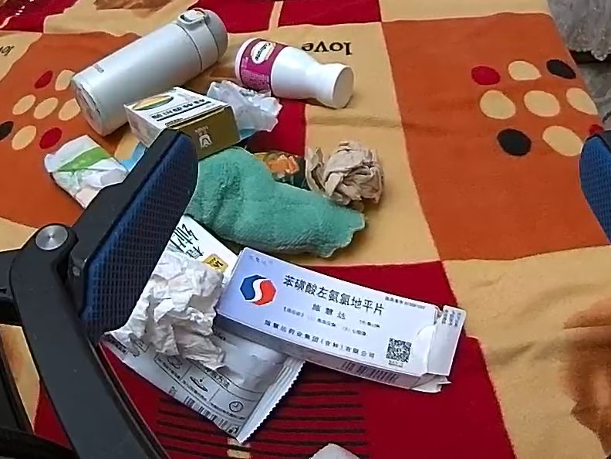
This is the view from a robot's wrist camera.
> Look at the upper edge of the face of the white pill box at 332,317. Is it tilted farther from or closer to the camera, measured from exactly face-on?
farther
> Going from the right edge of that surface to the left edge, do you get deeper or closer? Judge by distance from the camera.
closer
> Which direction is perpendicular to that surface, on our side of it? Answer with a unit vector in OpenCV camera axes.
[0.14, -0.50, -0.86]
